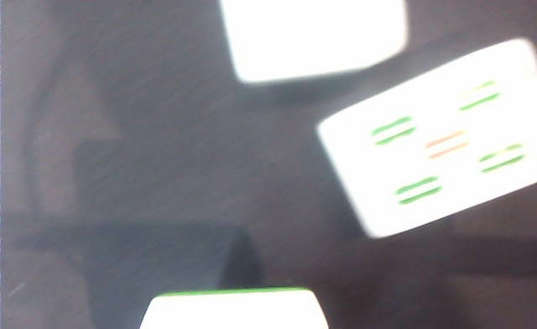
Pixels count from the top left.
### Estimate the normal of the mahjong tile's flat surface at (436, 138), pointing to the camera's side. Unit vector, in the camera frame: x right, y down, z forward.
(-0.09, 0.12, -0.99)

